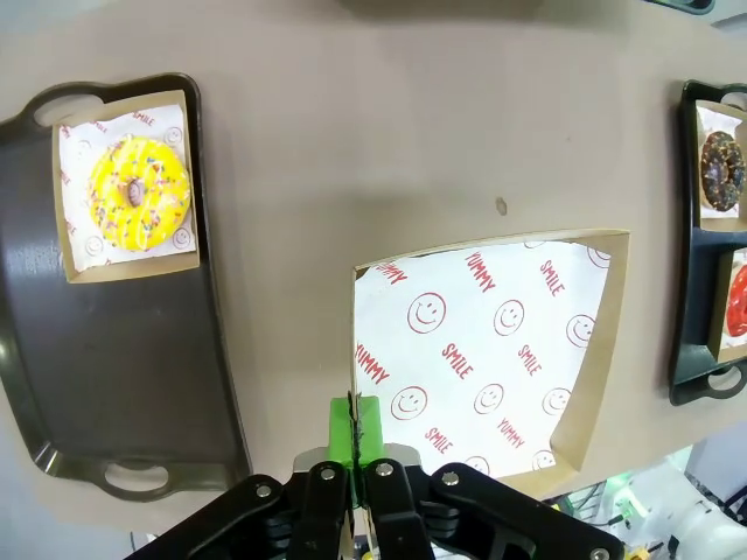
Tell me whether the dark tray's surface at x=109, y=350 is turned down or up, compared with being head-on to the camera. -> Down
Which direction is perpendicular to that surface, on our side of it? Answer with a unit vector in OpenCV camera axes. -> [0.11, 0.20, -0.97]
